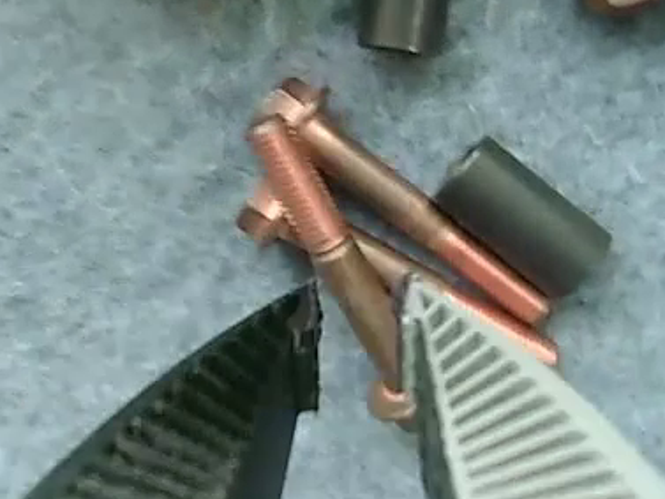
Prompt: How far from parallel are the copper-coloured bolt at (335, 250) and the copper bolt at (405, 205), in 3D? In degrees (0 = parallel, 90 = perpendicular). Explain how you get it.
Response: Ends: lower (409, 384); upper (261, 119)
Axis, upper to lower (right, down, forward): (0.46, 0.82, 0.35)
Other ends: right (544, 318); left (270, 95)
Other axis, left to right: (0.78, 0.62, 0.09)
Result: 26°

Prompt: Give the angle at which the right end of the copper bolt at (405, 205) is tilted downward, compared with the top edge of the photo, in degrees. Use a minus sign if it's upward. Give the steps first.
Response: Ends: right (544, 318); left (270, 95)
Result: 39

